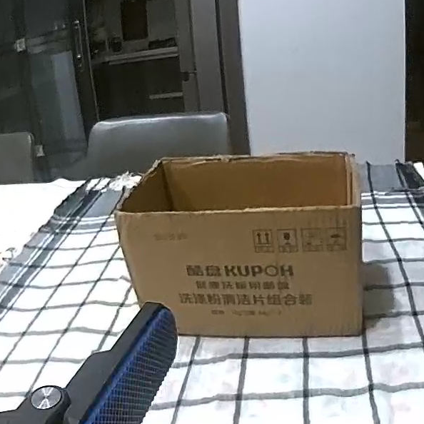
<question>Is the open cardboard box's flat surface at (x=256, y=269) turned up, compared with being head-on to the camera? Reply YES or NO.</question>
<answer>NO</answer>
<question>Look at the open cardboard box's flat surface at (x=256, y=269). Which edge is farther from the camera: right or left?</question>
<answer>Left</answer>
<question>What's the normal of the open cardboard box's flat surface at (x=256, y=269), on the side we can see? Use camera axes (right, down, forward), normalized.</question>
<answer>x=-0.23, y=0.47, z=-0.85</answer>
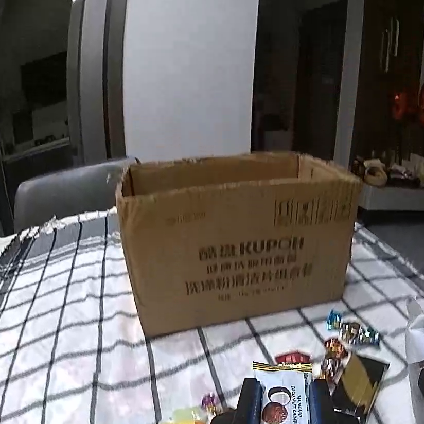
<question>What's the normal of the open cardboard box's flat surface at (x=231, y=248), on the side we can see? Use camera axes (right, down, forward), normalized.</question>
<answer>x=0.18, y=0.35, z=-0.92</answer>
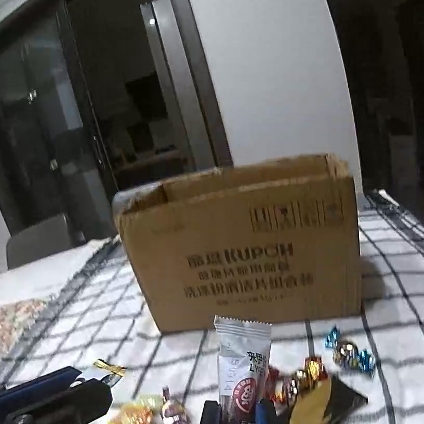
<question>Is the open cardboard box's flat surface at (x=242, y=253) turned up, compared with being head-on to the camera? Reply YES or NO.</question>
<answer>NO</answer>
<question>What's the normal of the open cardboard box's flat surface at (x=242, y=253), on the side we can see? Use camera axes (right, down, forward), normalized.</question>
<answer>x=-0.21, y=0.33, z=-0.92</answer>
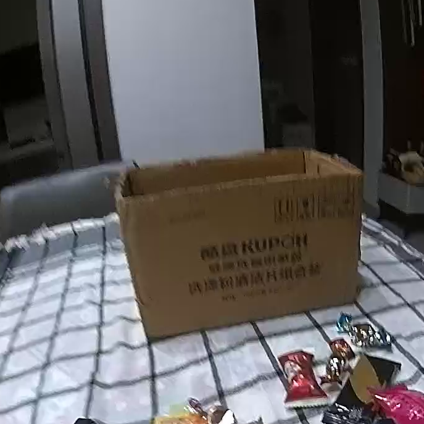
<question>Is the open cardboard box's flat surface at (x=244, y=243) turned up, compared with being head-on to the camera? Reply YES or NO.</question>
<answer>NO</answer>
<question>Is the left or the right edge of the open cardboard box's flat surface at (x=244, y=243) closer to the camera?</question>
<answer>Left</answer>
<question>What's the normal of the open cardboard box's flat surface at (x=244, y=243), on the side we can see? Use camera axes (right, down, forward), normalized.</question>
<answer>x=0.15, y=0.31, z=-0.94</answer>
